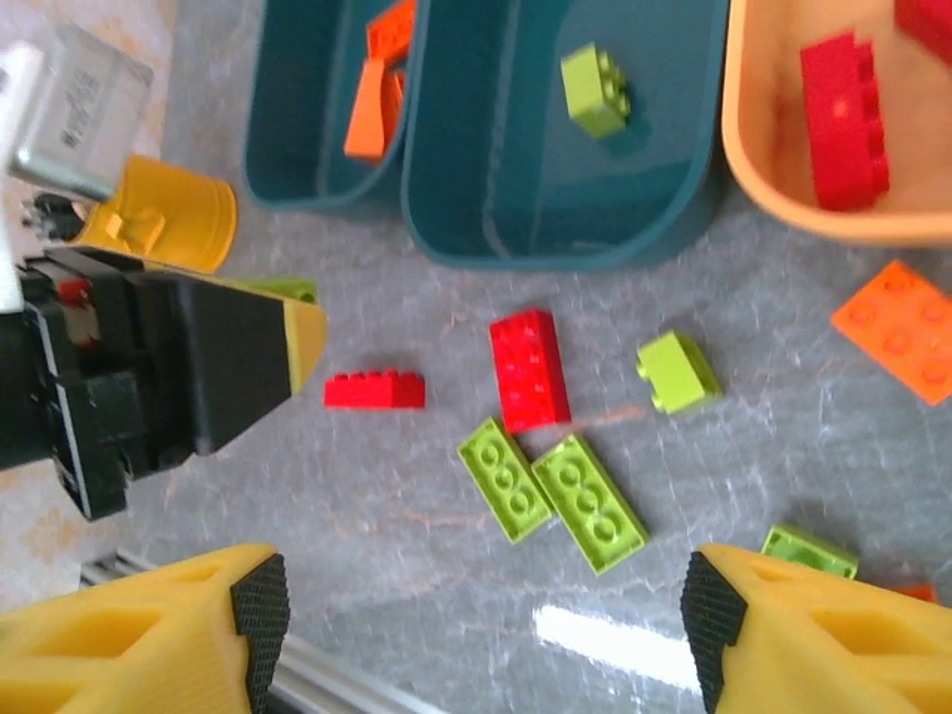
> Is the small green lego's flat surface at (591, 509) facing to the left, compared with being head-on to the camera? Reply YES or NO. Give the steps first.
Normal (right, down, forward): (-0.62, -0.06, -0.78)
Result: YES
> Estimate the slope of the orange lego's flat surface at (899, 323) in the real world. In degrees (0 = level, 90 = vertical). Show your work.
Normal (right, down, forward): (-0.62, -0.10, -0.78)
Up: (-0.60, -0.08, -0.80)
Result: 2°.
